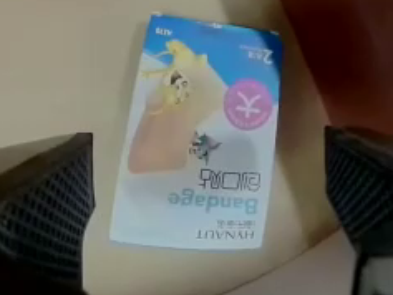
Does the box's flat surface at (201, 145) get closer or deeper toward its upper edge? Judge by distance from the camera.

Closer.

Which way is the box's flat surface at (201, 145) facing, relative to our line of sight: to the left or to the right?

Right.

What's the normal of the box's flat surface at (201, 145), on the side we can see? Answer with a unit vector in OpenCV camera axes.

(0.14, 0.18, -0.97)

